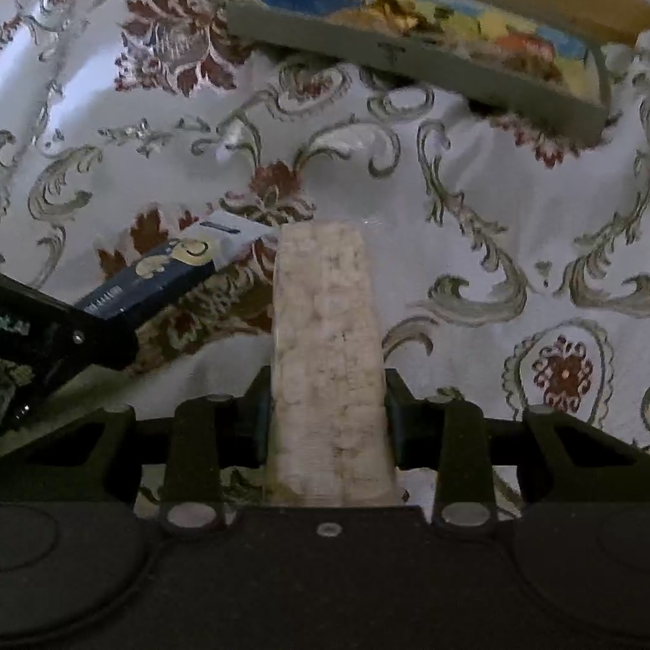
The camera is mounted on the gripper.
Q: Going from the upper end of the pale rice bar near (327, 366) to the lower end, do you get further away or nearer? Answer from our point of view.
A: nearer
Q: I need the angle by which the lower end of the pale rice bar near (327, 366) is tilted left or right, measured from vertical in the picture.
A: 1 degree right
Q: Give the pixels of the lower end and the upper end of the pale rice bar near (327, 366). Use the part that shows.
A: (330, 509) and (324, 222)
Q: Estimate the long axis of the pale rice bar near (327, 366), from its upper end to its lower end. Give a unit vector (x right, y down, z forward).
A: (0.01, 0.74, -0.67)
